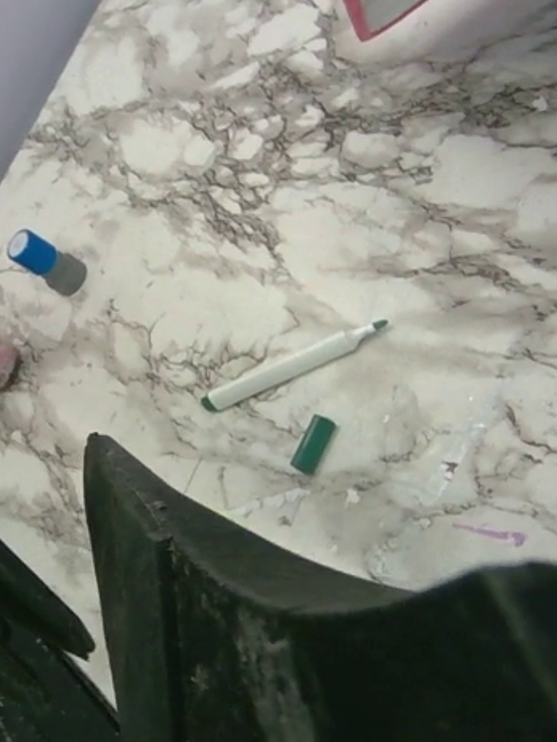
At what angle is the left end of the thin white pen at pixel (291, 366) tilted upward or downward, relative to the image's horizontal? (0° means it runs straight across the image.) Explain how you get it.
Ends: left (203, 405); right (388, 324)
Result: 24 degrees down
